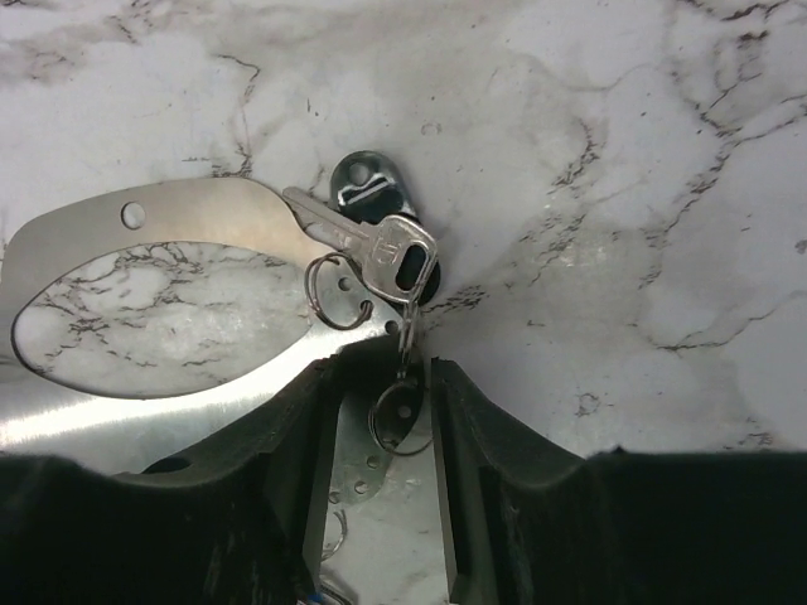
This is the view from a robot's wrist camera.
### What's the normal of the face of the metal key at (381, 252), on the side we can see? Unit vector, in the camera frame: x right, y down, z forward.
(-0.23, 0.12, -0.97)

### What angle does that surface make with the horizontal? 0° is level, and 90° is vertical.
5°

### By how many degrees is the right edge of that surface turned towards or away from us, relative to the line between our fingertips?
12° towards

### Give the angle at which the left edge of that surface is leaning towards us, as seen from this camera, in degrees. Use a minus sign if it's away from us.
-16

